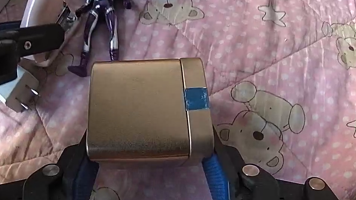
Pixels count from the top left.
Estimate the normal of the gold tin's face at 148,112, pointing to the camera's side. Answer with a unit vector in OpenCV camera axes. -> x=0.07, y=-0.35, z=-0.94
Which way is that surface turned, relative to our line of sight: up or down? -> Up
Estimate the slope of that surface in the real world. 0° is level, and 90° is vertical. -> 3 deg
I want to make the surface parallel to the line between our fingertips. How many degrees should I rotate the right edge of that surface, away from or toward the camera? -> Turn it 2 deg away from the camera
